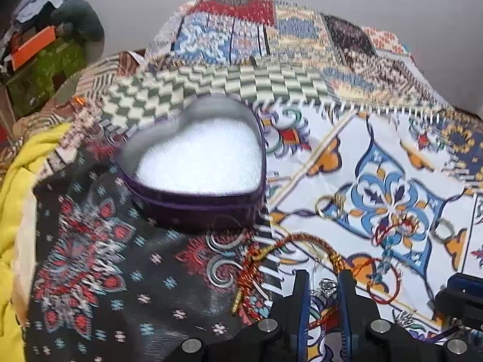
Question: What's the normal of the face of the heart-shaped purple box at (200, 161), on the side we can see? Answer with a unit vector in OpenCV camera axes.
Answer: [-0.04, -0.64, -0.76]

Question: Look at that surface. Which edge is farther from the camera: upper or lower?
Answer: upper

